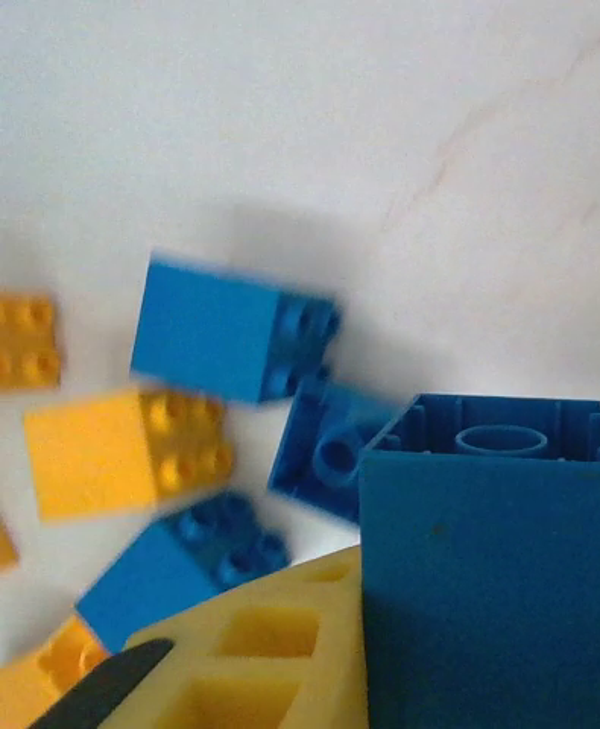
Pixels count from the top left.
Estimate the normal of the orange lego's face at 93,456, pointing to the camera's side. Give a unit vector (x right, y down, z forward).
(-0.48, 0.03, -0.88)
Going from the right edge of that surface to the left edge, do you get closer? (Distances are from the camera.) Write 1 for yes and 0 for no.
0
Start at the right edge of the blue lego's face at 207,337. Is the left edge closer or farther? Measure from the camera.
farther
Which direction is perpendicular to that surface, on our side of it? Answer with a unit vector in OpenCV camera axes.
(-0.48, 0.03, -0.88)
